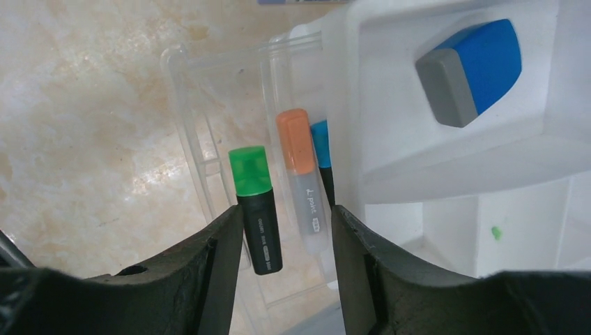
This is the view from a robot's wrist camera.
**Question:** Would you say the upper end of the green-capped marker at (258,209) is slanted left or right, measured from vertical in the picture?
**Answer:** left

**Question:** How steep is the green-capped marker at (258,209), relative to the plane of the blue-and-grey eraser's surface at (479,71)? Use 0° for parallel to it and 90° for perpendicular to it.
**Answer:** 4°

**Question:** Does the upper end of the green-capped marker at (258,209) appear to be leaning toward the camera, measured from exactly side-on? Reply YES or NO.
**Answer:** YES

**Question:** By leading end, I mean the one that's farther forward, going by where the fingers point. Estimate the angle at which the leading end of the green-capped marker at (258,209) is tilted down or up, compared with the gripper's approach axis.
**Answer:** 61° up

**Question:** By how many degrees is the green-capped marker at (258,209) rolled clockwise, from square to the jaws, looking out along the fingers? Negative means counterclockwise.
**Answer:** -7

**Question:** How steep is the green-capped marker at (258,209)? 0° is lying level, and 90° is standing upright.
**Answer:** 1°

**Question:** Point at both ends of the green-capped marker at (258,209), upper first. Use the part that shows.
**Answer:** (247,147) and (269,273)

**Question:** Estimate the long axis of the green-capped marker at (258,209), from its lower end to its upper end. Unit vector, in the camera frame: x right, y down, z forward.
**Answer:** x=-0.10, y=-0.93, z=-0.35

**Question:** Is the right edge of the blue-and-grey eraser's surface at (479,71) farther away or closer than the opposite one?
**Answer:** farther away

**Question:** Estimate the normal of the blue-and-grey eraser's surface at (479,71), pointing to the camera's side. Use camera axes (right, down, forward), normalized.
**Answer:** x=0.28, y=0.24, z=-0.93

